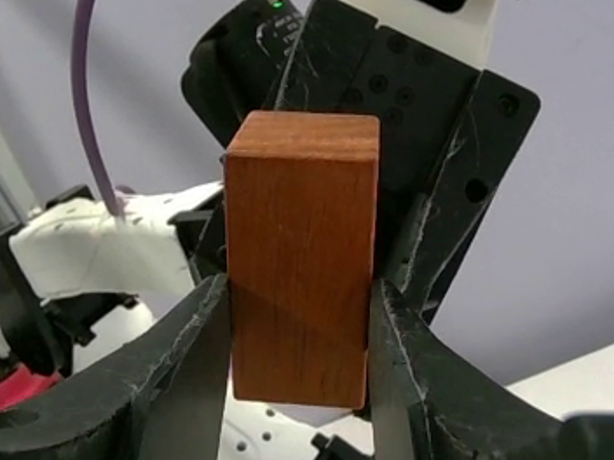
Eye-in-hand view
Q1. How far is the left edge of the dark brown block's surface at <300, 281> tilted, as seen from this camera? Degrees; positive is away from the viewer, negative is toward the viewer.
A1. 6

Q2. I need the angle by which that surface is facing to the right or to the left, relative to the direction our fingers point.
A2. 3° to the left.

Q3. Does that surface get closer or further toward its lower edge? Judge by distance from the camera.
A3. Further.

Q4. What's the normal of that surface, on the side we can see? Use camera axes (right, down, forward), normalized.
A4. [-0.08, 0.41, -0.91]

